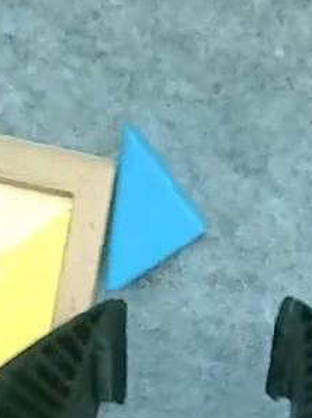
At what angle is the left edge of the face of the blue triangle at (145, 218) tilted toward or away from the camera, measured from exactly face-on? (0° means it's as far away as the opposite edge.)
7° away.
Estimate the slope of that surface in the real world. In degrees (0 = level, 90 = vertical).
4°.
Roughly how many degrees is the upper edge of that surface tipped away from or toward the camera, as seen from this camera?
13° toward.
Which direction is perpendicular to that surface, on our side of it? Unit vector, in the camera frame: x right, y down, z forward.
(-0.11, 0.21, -0.97)
